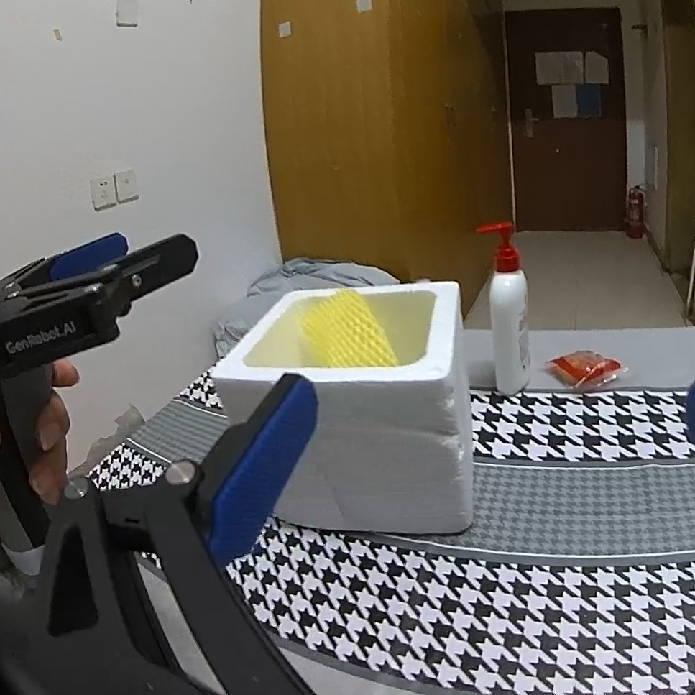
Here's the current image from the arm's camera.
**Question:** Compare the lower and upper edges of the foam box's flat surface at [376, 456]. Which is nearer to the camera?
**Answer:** the upper edge

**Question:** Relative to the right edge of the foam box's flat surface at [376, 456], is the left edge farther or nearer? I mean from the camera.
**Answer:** farther

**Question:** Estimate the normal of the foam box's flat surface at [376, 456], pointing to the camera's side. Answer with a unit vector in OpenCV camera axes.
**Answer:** [-0.24, 0.48, -0.84]

